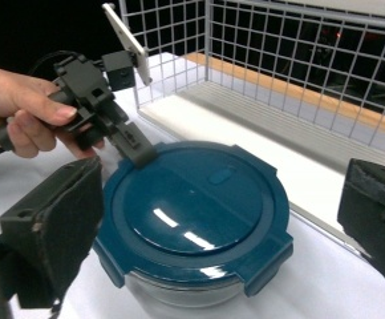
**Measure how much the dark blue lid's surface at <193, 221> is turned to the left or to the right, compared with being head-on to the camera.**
0°.

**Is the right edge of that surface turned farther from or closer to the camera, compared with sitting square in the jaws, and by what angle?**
Closer to the camera by 1°.

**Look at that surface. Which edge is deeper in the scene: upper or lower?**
The upper edge.

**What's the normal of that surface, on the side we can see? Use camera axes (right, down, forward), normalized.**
x=0.00, y=-0.77, z=-0.64

